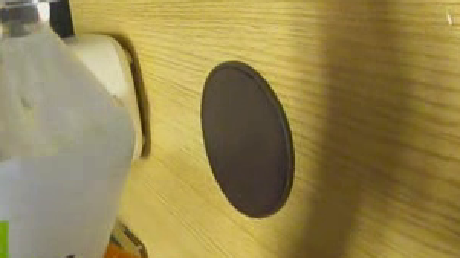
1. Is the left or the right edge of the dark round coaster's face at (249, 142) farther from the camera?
the left edge
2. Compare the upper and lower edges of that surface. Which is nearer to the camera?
the upper edge
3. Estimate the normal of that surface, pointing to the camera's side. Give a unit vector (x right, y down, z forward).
x=-0.83, y=0.25, z=-0.49
